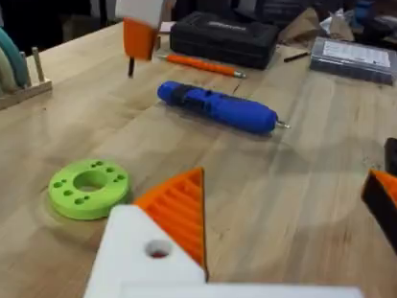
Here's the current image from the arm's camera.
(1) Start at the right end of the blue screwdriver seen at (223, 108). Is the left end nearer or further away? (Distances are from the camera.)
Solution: further away
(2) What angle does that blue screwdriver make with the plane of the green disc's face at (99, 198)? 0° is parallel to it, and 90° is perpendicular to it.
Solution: 2°
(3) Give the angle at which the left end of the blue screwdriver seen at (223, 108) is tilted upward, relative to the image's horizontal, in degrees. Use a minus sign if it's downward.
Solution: 17
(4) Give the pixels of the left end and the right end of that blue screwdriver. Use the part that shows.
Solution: (158, 88) and (289, 128)
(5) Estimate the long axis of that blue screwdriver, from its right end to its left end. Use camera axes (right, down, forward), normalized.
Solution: [-0.87, -0.31, 0.39]
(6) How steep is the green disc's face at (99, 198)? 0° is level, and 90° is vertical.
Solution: 0°
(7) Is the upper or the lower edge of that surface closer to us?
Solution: lower
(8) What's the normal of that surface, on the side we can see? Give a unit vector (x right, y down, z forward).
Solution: [0.09, -0.82, -0.57]
